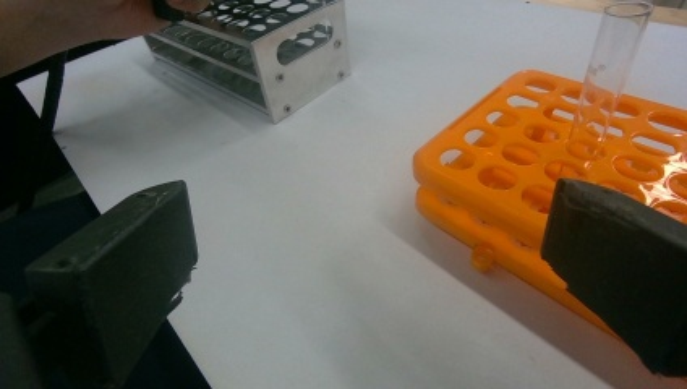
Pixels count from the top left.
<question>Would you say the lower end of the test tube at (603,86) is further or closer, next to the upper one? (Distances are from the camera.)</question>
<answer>further</answer>
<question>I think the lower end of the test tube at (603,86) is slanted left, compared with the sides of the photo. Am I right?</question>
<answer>yes</answer>
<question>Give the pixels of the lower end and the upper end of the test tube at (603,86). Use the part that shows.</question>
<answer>(579,159) and (632,1)</answer>
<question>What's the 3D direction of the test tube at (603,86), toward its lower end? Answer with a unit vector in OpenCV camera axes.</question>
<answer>x=0.22, y=0.69, z=0.69</answer>
